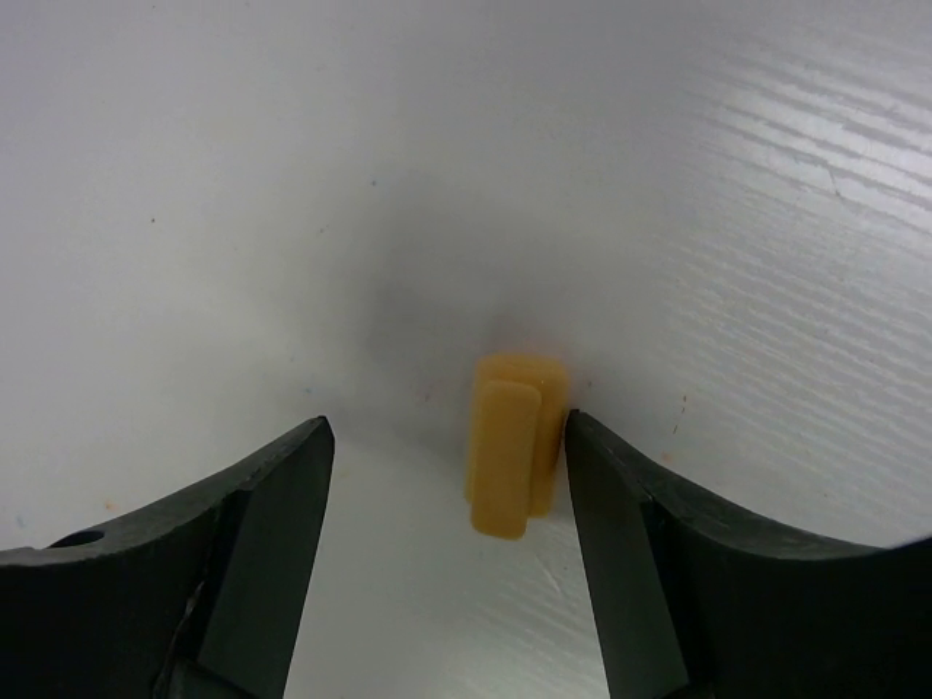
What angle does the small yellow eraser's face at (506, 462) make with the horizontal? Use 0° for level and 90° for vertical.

2 deg

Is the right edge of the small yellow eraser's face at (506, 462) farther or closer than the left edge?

closer

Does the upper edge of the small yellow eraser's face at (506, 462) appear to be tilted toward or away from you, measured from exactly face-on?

toward

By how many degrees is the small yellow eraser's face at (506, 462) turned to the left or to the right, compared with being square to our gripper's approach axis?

left by 19 deg

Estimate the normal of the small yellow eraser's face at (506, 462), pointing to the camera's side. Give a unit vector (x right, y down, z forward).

[-0.27, 0.20, -0.94]

